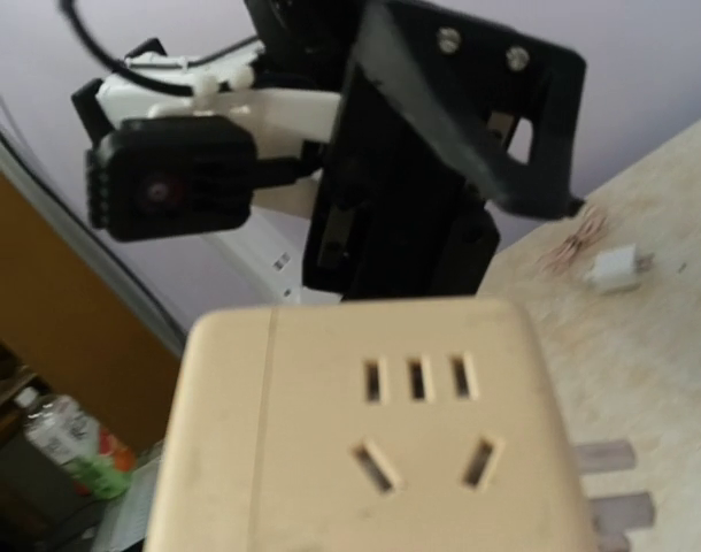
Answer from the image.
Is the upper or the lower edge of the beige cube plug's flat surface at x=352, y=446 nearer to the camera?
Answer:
the lower edge
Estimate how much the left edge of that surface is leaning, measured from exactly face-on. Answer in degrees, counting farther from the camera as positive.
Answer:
3
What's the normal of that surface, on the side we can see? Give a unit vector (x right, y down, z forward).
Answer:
(-0.04, -0.73, -0.69)
